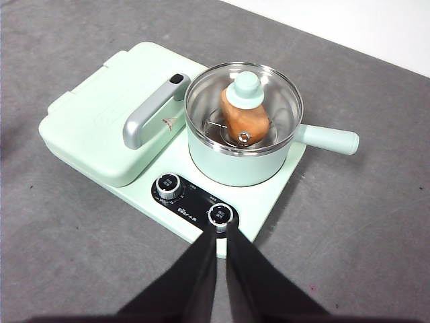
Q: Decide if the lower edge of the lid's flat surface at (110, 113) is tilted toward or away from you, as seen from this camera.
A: Toward me.
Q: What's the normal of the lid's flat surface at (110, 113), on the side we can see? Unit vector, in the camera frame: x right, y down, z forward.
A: x=0.01, y=-0.54, z=-0.84
